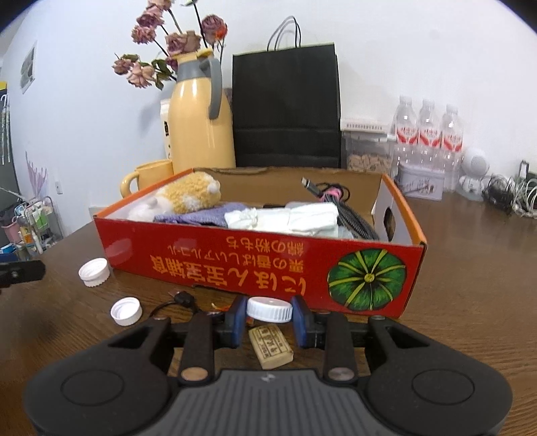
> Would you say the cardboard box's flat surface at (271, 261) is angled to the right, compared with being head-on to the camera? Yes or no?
No.
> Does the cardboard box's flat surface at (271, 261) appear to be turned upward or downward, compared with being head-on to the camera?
Down.
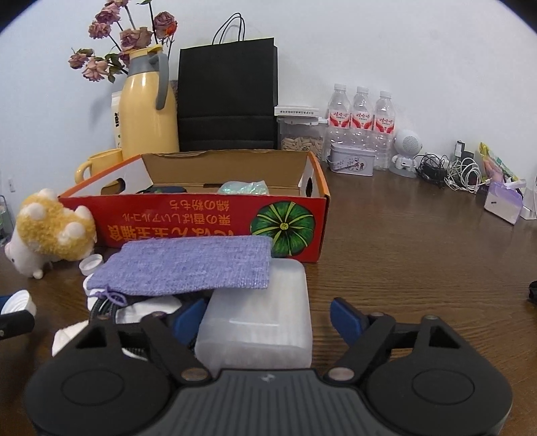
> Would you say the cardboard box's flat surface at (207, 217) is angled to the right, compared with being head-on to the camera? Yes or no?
No.
